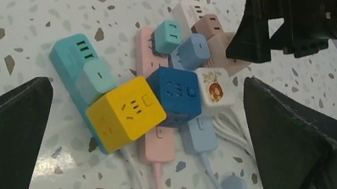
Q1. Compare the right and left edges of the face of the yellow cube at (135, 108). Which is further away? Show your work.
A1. Normal (right, down, forward): (0.53, -0.34, -0.78)
Result: right

